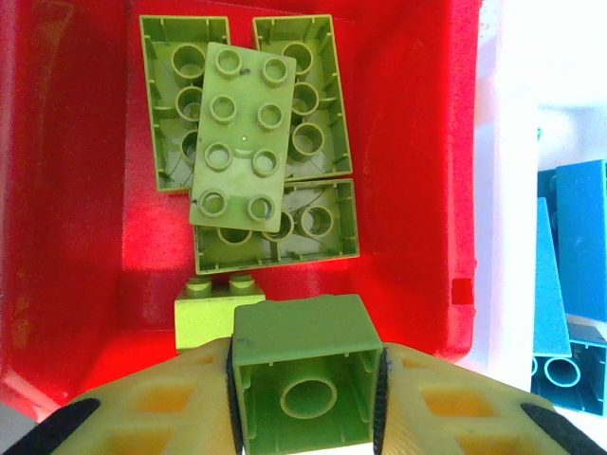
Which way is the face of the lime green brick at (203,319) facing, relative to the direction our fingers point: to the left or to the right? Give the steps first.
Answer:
Normal (right, down, forward): [0.20, 0.01, -0.98]
Fingers: [0.02, -0.46, 0.89]
Result: to the right
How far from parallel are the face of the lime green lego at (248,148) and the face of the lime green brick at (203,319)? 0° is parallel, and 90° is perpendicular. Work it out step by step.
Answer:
Normal (right, down, forward): [0.21, 0.00, -0.98]
Other normal: [0.20, 0.01, -0.98]
Result: 1 deg
